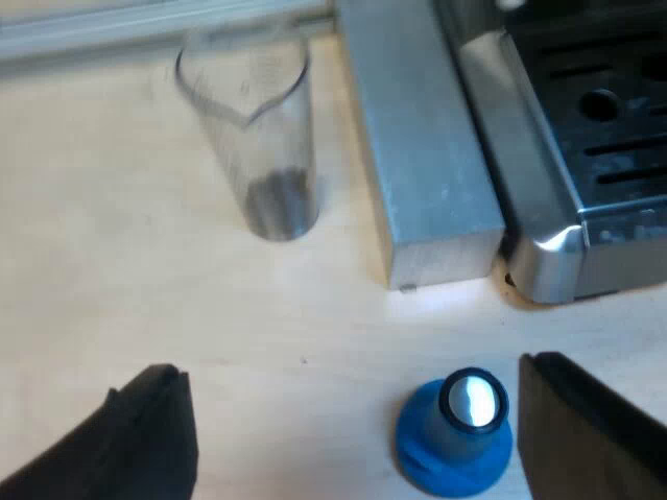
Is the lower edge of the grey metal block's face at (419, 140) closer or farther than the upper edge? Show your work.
Normal (right, down, forward): (-0.06, -0.48, -0.87)
Result: closer
